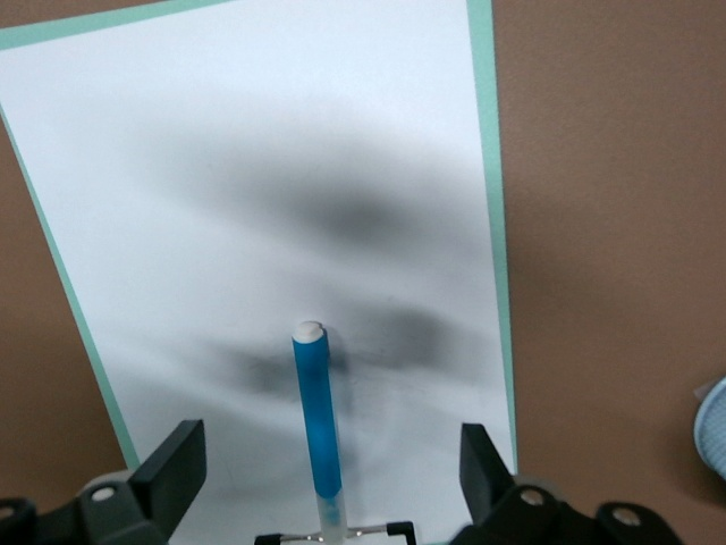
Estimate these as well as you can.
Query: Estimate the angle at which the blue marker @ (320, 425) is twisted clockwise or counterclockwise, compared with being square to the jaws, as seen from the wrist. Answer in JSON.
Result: {"direction": "counterclockwise", "degrees": 4}
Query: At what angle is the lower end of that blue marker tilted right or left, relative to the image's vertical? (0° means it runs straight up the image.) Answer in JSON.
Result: {"direction": "right", "degrees": 7}
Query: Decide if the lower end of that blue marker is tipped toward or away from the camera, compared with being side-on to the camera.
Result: Away.
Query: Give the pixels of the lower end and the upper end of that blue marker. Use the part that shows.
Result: (336, 544) and (307, 321)
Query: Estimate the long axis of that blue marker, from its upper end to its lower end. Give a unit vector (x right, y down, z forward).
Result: x=0.07, y=0.94, z=0.32
